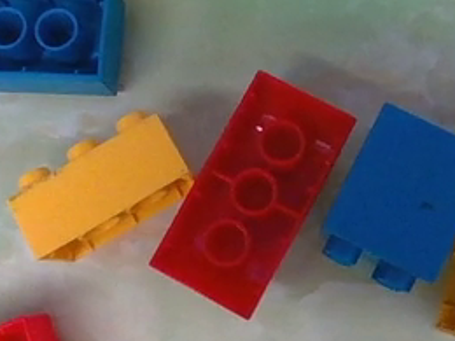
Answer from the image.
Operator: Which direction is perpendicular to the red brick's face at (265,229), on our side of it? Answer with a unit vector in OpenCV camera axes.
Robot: (-0.02, -0.19, -0.98)
